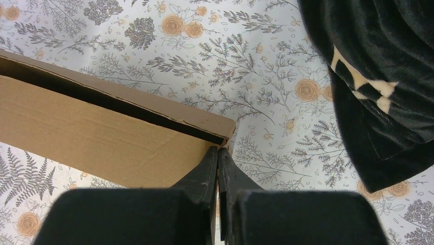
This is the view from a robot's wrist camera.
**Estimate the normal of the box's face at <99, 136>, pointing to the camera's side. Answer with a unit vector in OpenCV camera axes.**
x=-0.09, y=-0.08, z=-0.99

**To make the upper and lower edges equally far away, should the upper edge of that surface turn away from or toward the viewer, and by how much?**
Turn it 2° toward the viewer.

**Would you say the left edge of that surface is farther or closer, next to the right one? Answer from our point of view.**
Farther.

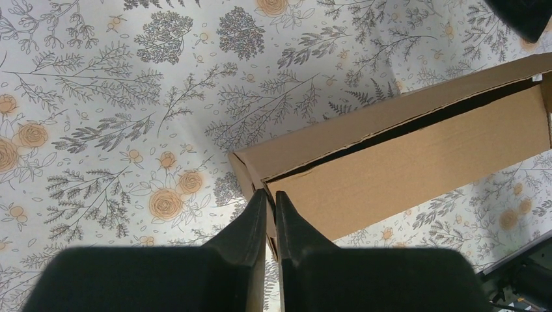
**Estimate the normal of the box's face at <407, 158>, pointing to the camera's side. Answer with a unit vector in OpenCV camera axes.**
x=0.24, y=0.14, z=-0.96

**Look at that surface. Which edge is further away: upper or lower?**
The lower edge.

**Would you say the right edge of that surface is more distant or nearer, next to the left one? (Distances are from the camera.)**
More distant.

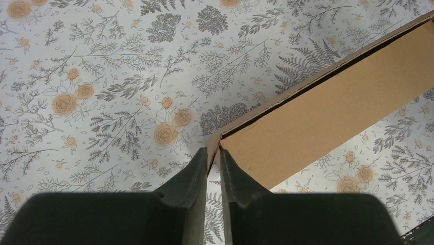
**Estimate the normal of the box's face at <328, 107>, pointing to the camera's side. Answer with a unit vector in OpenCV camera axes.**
x=0.14, y=-0.03, z=-0.99

